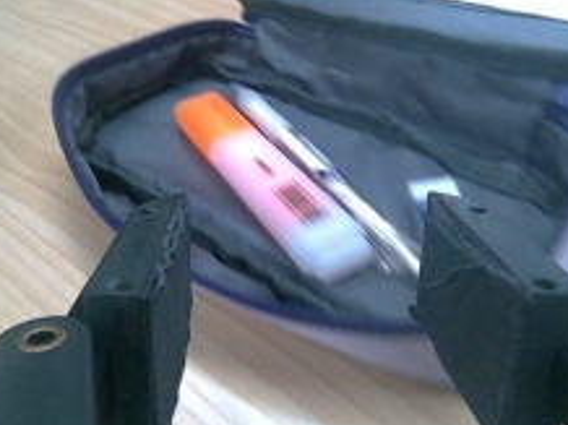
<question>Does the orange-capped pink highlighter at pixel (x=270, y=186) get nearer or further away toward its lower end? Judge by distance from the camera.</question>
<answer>nearer</answer>
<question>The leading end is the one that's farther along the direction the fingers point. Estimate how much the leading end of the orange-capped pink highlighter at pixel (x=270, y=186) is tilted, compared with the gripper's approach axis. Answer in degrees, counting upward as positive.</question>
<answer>21</answer>
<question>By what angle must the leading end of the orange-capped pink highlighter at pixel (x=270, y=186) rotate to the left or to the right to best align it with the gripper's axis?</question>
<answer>turn it 32° right</answer>
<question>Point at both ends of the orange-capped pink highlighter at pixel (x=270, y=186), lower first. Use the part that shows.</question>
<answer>(x=357, y=273) and (x=184, y=99)</answer>
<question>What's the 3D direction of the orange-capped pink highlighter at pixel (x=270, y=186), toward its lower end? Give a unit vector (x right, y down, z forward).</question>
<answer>x=0.54, y=0.55, z=-0.64</answer>
